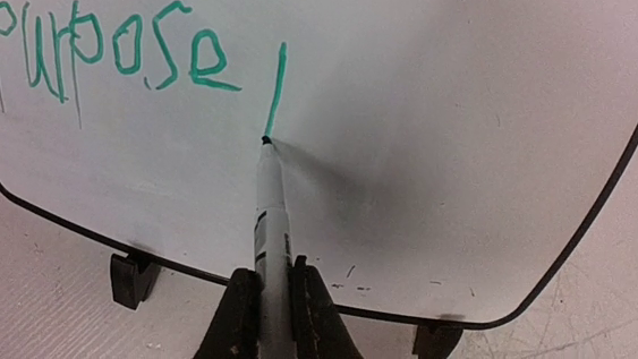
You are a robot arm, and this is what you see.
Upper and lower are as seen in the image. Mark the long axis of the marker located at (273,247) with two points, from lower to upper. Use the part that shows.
(279,358) and (267,136)

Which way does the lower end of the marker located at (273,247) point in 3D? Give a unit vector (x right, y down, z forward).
x=0.13, y=0.66, z=-0.74

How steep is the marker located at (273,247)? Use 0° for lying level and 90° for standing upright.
28°.

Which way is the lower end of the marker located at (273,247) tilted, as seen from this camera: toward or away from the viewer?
Toward.

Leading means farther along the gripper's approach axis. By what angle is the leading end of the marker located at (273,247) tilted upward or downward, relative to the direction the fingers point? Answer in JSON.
{"direction": "up", "degrees": 1}

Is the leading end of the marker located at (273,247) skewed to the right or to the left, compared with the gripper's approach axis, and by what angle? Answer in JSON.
{"direction": "left", "degrees": 2}

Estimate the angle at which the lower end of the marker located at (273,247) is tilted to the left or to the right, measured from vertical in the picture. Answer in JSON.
{"direction": "right", "degrees": 3}

